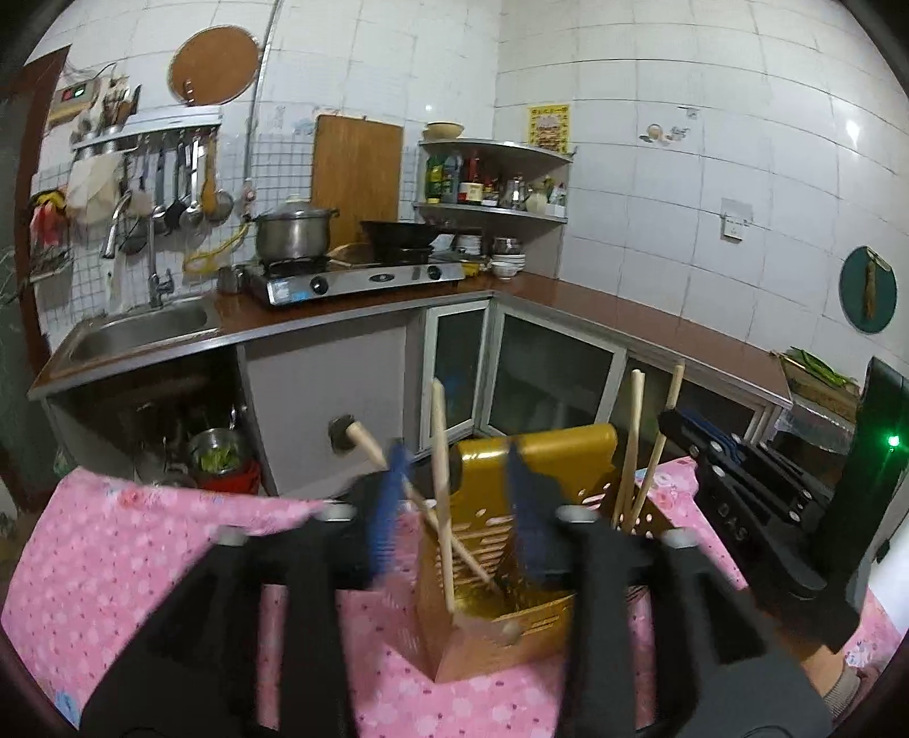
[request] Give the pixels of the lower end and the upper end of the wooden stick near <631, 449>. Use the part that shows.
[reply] <618, 528> and <639, 369>
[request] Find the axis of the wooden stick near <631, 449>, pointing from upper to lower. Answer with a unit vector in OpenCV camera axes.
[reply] (-0.04, 1.00, 0.04)
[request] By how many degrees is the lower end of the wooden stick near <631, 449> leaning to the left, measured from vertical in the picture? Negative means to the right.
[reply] 8
